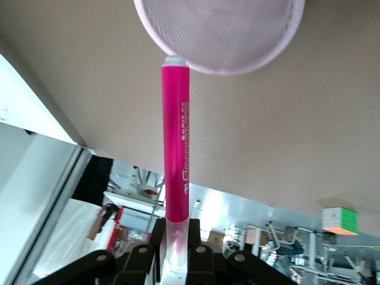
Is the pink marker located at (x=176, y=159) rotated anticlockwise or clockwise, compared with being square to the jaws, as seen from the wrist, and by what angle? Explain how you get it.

Ends: lower (x=177, y=269); upper (x=176, y=56)
Axis, upper to lower (right, down, forward): [-0.01, 0.96, 0.29]
Fingers: [0.01, -0.08, 1.00]
Result: 2° clockwise

